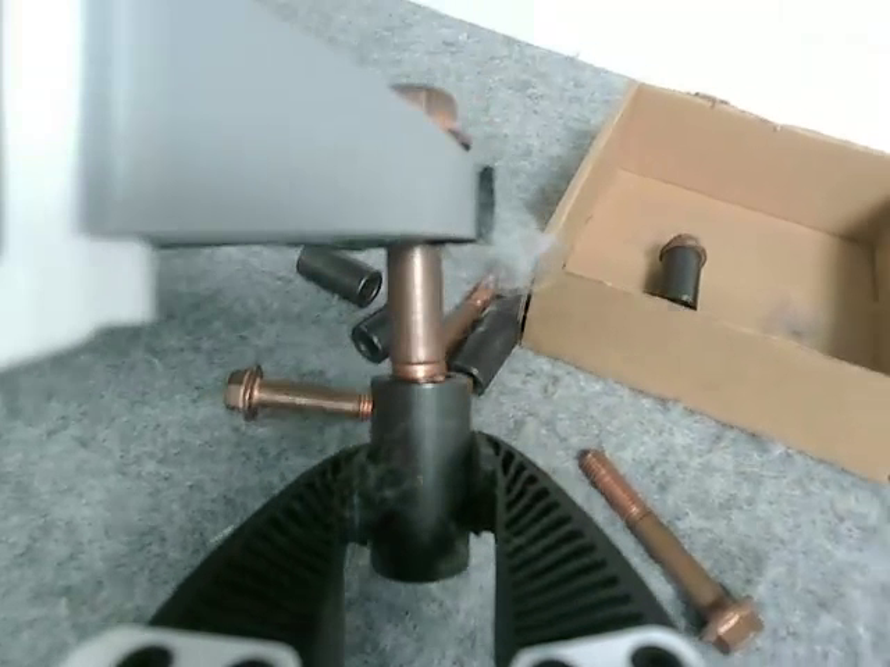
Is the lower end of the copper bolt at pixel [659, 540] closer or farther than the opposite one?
closer

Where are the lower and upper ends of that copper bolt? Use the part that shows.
[746, 642] and [583, 451]

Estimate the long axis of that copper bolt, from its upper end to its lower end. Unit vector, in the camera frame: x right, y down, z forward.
[0.50, 0.63, -0.59]

